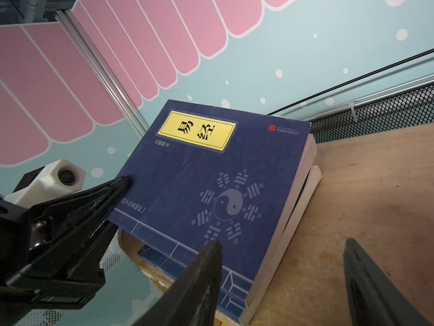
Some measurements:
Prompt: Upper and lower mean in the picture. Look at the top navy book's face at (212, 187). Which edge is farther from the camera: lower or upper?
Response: The upper edge

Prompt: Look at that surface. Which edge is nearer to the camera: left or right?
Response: The right edge

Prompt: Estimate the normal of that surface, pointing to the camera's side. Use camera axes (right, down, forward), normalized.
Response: [-0.53, -0.40, -0.75]

